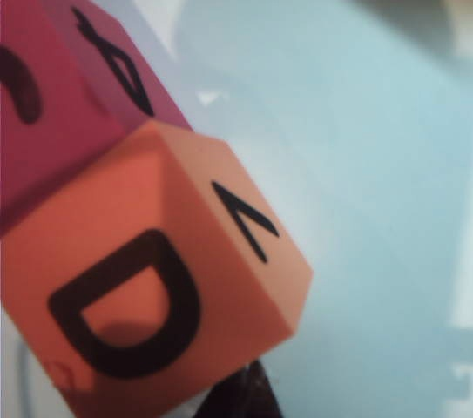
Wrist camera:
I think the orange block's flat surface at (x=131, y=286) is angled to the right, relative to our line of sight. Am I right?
No
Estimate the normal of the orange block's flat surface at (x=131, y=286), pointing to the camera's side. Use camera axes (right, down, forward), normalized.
(-0.24, 0.10, -0.97)
